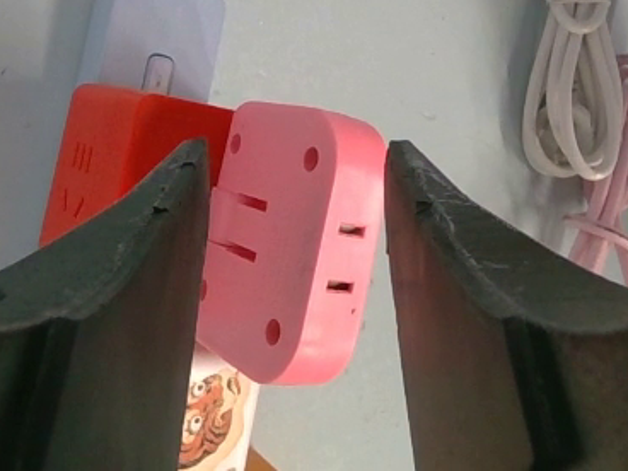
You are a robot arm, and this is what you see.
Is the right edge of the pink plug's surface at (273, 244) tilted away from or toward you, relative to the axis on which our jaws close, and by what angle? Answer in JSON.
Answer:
{"direction": "toward", "degrees": 50}
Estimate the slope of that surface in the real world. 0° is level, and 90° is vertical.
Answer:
88°.
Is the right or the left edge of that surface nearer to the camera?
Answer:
Right.
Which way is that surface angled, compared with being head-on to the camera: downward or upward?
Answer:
Up.
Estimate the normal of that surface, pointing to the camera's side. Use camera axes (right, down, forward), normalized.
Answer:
x=-0.77, y=-0.11, z=-0.63
